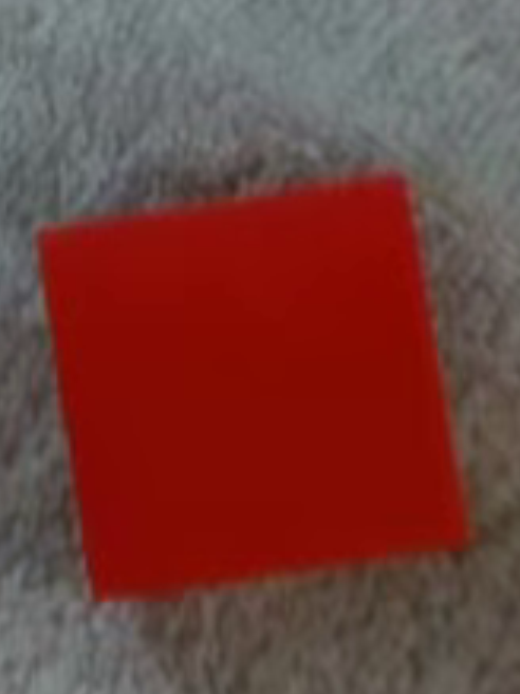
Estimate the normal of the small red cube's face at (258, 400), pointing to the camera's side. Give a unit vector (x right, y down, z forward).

[0.02, -0.12, -0.99]

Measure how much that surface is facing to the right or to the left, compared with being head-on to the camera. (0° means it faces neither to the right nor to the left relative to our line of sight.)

Right by 1 degree.

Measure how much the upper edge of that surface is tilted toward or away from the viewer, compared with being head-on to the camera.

Away by 5 degrees.

